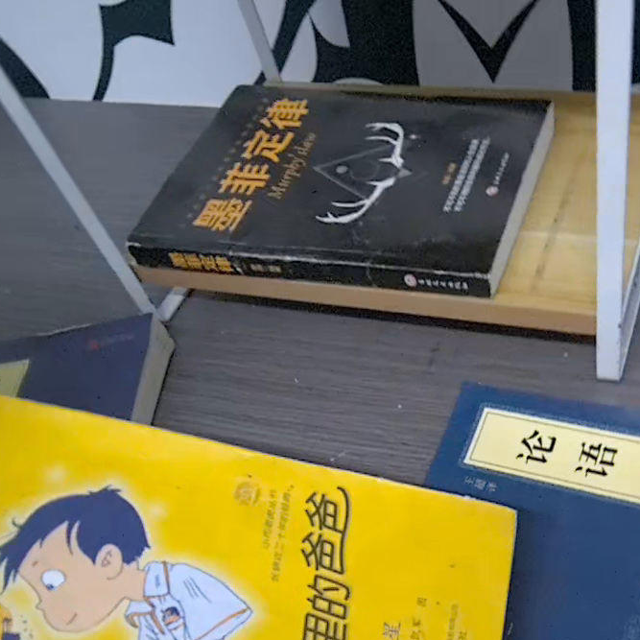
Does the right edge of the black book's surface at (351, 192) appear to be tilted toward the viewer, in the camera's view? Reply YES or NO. YES
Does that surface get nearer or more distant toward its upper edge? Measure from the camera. More distant
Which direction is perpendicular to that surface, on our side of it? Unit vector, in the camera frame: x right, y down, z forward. [-0.30, -0.74, -0.60]
